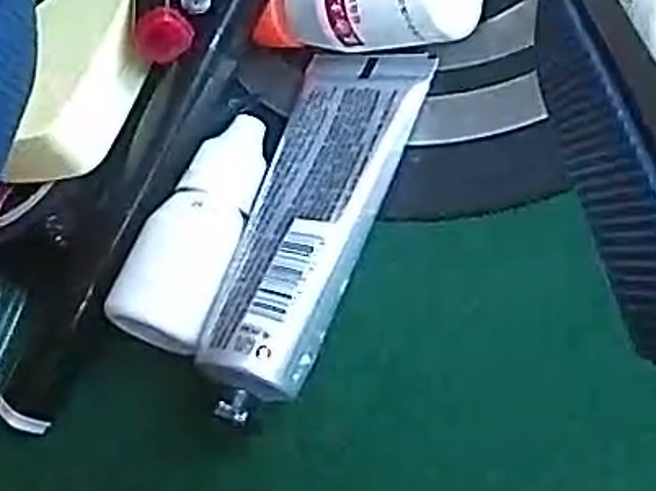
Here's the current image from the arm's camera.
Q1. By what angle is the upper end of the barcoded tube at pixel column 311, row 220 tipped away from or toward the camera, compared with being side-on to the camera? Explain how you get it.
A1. Ends: upper column 378, row 37; lower column 240, row 398
Axis, lower to upper (right, down, forward): [0.29, -0.85, 0.43]
Result: 28 deg away

